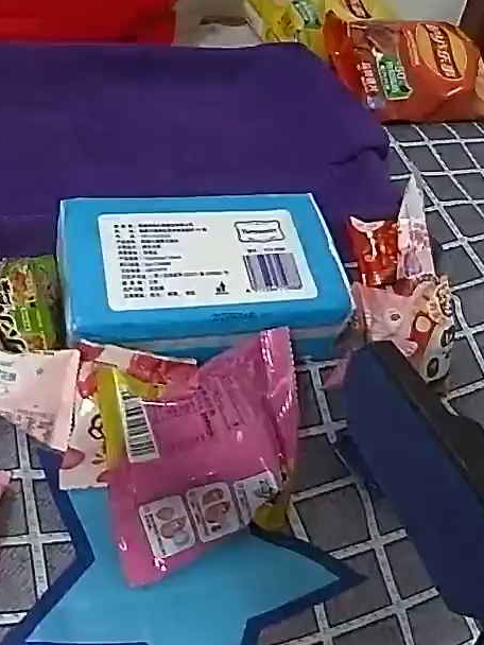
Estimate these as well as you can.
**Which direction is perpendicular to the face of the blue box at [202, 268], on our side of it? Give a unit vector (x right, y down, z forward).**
x=0.25, y=-0.53, z=-0.81

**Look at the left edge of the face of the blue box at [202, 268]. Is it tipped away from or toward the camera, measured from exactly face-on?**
Toward

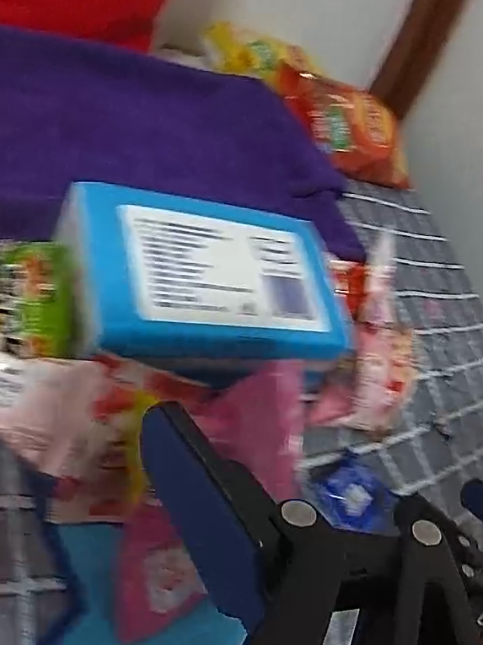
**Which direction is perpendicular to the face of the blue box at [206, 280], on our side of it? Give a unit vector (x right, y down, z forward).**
x=0.54, y=-0.47, z=-0.69

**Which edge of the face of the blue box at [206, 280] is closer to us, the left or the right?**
Left

